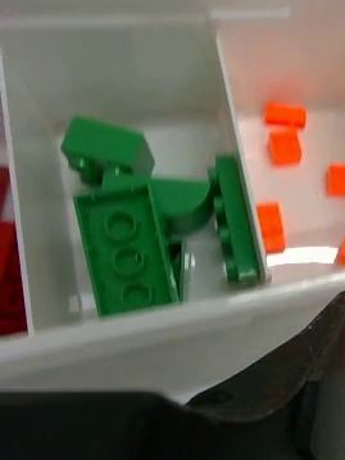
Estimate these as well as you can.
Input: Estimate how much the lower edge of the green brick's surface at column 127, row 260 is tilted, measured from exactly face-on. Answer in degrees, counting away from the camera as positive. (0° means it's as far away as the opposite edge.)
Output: -4
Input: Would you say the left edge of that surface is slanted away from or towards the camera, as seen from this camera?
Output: Away from the camera
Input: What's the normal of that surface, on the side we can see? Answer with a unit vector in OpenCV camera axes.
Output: [-0.08, -0.12, -0.99]
